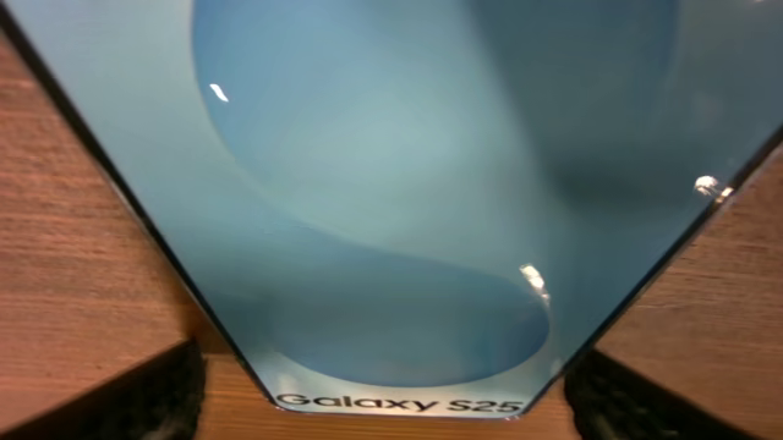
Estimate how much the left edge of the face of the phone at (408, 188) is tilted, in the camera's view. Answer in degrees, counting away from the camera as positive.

-2

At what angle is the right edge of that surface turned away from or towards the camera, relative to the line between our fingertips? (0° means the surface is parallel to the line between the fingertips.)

0 degrees.

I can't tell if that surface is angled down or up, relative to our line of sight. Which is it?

Down.

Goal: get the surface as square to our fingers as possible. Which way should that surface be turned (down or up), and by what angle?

Turn it up by 17 degrees.

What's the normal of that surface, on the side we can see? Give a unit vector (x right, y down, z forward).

[-0.01, 0.68, -0.73]

